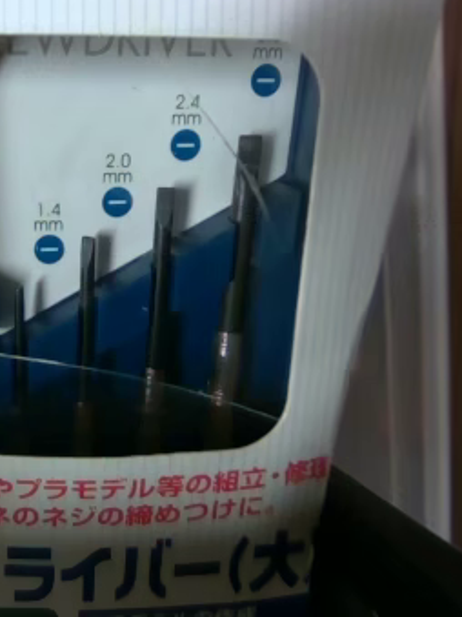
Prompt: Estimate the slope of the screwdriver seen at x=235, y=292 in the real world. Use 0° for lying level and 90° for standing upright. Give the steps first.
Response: Ends: upper x=253, y=135; lower x=218, y=447
Axis, lower to upper (right, down, forward): x=0.11, y=-0.99, z=-0.11
Up: x=0.32, y=0.26, z=-0.91
Result: 7°.

